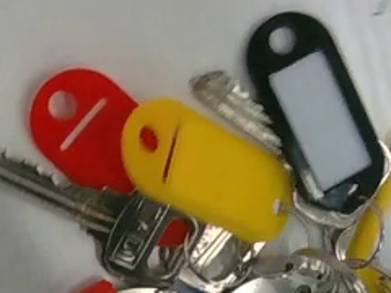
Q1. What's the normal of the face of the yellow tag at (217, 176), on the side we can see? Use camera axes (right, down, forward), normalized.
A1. (0.53, -0.09, -0.85)

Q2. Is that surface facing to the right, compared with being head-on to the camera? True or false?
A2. True

